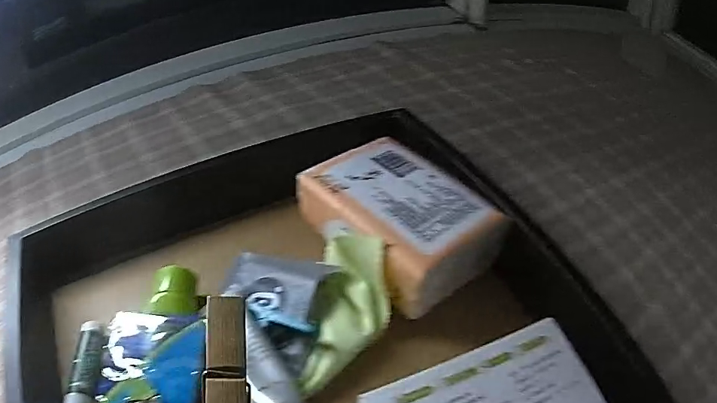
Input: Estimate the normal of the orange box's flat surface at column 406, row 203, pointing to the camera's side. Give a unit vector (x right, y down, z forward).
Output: (0.03, -0.77, -0.63)
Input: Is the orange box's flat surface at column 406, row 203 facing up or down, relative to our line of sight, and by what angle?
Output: 51° up.
